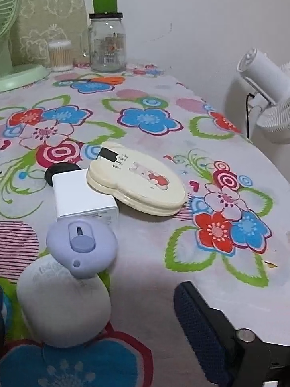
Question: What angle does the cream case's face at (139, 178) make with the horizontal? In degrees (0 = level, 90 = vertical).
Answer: 21 degrees

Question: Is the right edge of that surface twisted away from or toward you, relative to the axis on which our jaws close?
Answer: away from me

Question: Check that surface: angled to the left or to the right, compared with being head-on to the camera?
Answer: to the right

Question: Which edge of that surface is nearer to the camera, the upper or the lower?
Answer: the lower edge

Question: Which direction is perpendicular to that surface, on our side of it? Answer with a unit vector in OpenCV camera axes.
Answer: (0.42, -0.76, -0.50)

